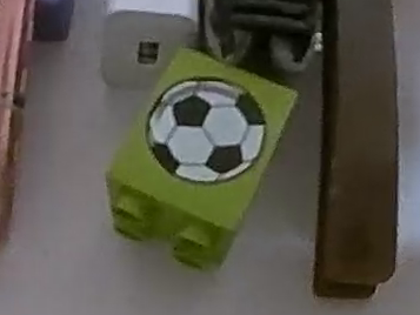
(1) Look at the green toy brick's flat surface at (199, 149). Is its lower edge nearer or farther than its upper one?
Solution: Nearer
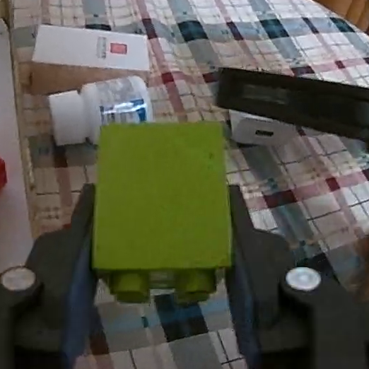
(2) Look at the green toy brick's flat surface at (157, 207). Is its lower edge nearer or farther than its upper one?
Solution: Nearer
